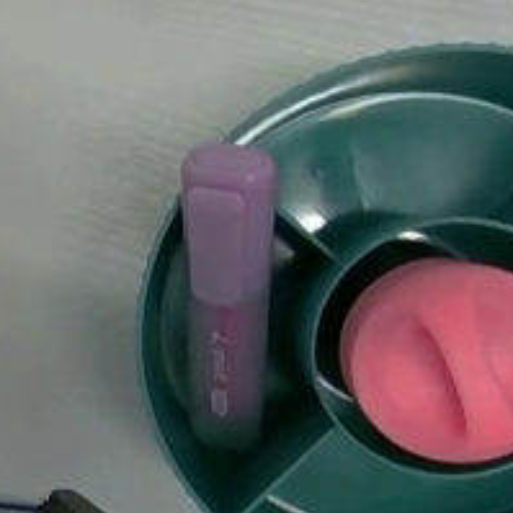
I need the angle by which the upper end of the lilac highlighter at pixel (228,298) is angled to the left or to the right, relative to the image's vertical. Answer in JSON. {"direction": "right", "degrees": 1}
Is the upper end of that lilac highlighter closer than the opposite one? yes
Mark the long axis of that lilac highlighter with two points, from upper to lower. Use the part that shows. (230,141) and (226,452)
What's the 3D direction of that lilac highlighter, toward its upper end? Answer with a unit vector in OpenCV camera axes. (0.01, -0.77, -0.64)
